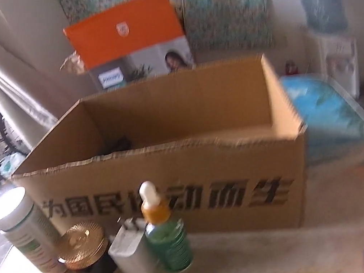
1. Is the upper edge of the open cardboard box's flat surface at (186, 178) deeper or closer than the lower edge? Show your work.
Normal (right, down, forward): (-0.12, 0.56, -0.82)
Result: closer
